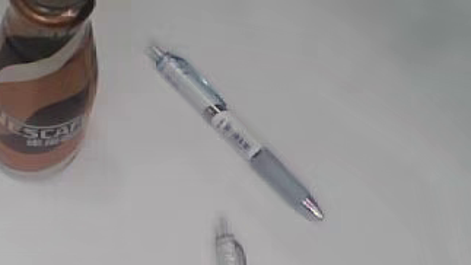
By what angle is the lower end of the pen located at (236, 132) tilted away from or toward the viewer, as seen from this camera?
toward the viewer by 7 degrees
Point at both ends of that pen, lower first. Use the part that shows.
(319, 220) and (152, 43)
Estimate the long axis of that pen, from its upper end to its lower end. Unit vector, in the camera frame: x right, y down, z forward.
(0.68, 0.72, -0.12)
